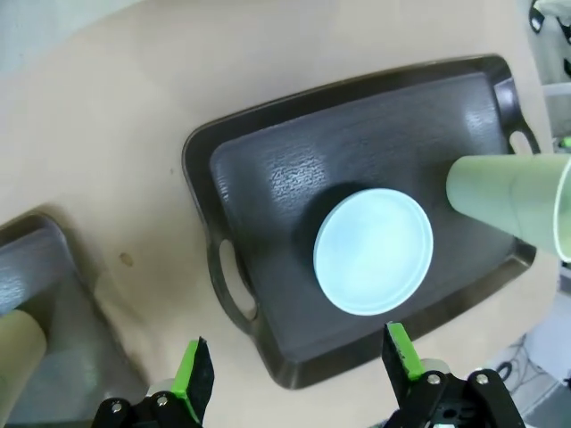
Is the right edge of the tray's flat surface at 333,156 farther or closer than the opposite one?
farther

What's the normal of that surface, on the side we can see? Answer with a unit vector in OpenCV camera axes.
x=0.17, y=0.18, z=-0.97

